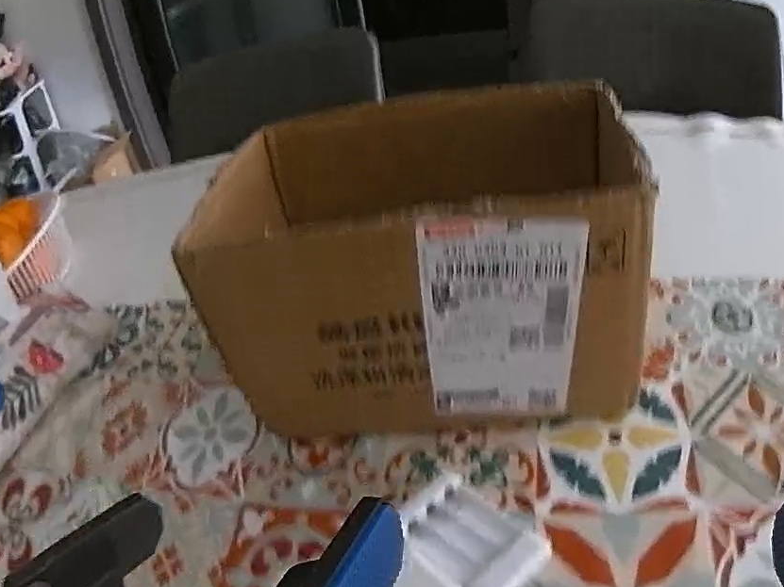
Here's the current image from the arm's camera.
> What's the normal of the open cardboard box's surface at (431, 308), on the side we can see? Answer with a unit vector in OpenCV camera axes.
[-0.13, 0.64, -0.75]
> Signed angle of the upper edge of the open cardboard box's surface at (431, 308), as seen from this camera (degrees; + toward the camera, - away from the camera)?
42
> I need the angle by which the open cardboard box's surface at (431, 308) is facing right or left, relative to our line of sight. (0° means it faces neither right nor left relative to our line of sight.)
left by 6 degrees
